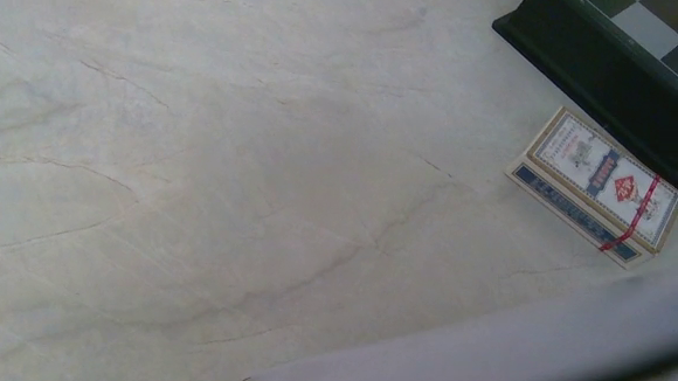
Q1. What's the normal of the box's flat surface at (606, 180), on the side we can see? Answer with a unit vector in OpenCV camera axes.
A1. (0.28, -0.57, -0.78)

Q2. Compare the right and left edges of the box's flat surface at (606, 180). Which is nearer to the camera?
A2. the left edge

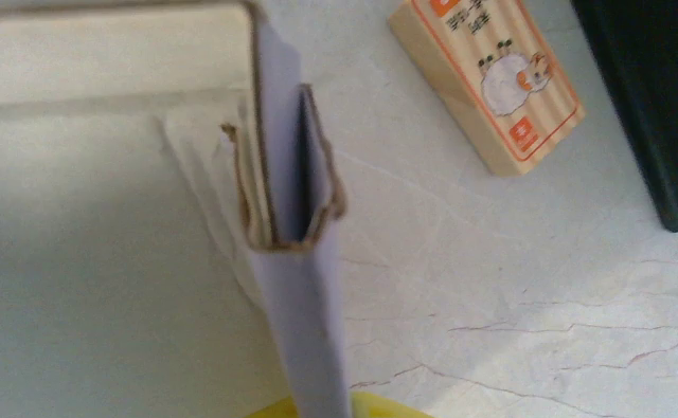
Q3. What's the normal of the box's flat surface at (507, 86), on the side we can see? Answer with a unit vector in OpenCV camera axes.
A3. (0.25, 0.05, -0.97)

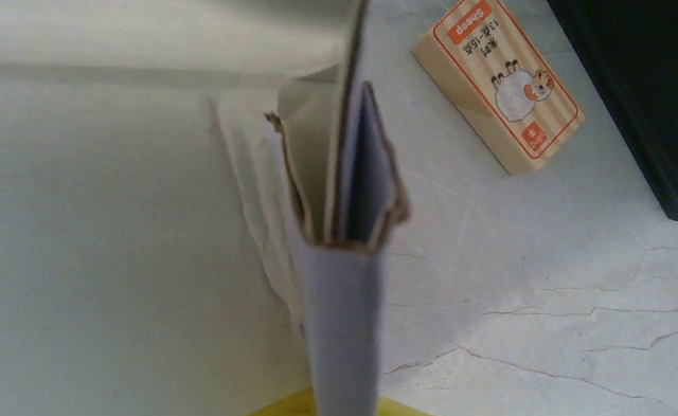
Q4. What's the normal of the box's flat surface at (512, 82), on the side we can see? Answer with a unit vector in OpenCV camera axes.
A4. (0.23, -0.06, -0.97)

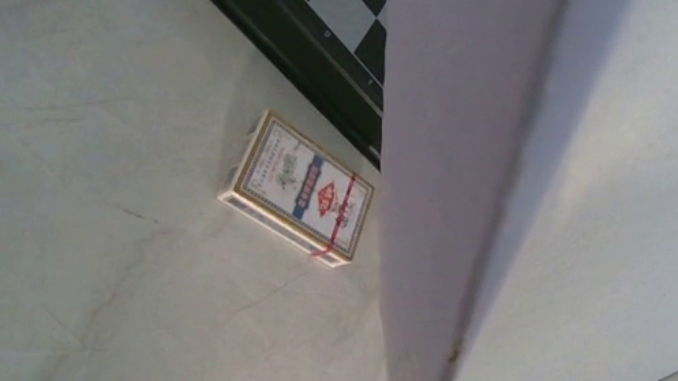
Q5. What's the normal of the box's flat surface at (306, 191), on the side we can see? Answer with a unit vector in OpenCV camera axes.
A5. (0.60, -0.24, -0.77)

